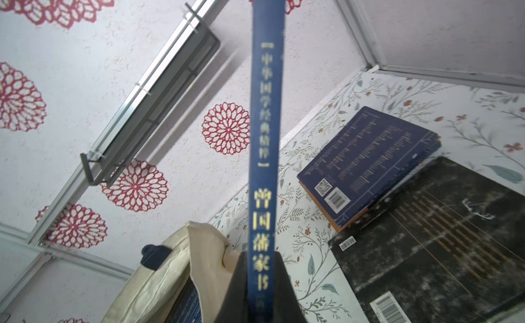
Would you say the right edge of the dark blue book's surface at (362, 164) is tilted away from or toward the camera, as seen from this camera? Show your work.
Normal (right, down, forward): x=-0.63, y=-0.50, z=-0.59
Result: Toward the camera.
